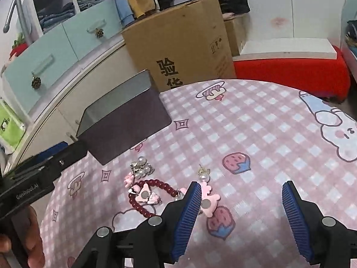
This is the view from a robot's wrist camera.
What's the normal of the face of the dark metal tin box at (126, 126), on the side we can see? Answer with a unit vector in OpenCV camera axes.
[0.25, 0.56, -0.79]
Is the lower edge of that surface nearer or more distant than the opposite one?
More distant.
